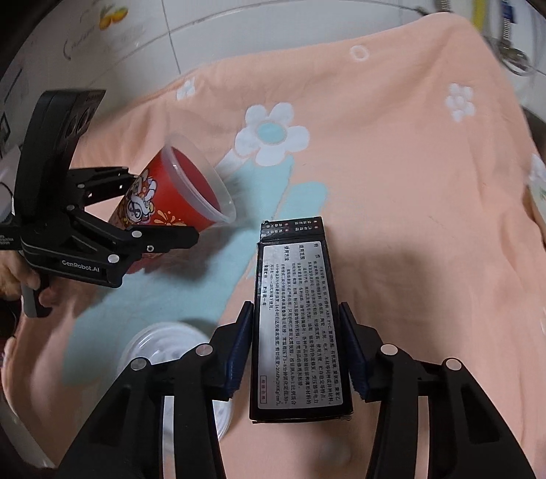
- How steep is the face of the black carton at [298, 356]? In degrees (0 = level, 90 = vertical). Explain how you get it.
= Normal (right, down, forward): x=-0.13, y=-0.74, z=-0.66
Up: x=-0.21, y=-0.63, z=-0.75
Result: 9 degrees.
